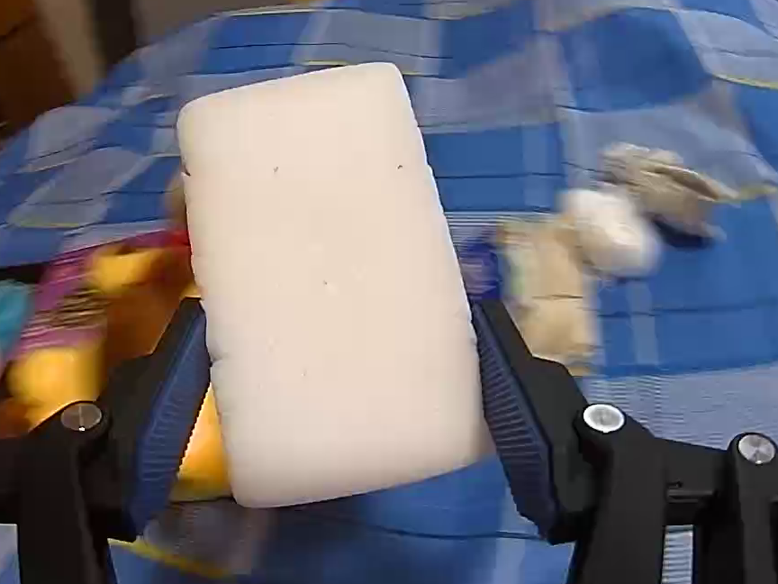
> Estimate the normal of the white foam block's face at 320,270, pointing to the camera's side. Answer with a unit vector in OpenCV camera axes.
(0.07, -0.21, -0.98)
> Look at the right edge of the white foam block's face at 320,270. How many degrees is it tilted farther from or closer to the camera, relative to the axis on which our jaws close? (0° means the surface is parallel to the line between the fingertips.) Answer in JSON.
{"direction": "closer", "degrees": 1}
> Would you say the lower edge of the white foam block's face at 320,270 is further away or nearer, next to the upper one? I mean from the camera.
Nearer.
